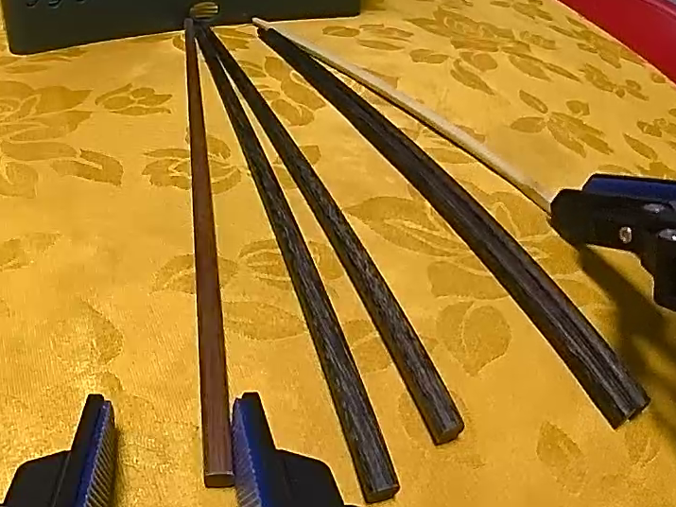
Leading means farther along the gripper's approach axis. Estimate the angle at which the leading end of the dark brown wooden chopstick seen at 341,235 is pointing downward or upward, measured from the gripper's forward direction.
29° upward.
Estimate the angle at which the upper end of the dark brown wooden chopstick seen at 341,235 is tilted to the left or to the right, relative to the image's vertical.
31° to the left.
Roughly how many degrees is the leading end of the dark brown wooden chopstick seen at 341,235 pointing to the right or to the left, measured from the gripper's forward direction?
12° to the left.
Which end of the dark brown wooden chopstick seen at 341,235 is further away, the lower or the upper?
The upper end.
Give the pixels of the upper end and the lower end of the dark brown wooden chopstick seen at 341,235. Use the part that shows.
214,40 and 452,439
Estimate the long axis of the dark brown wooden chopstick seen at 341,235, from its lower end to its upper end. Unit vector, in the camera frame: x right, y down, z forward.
(-0.38, -0.66, 0.64)
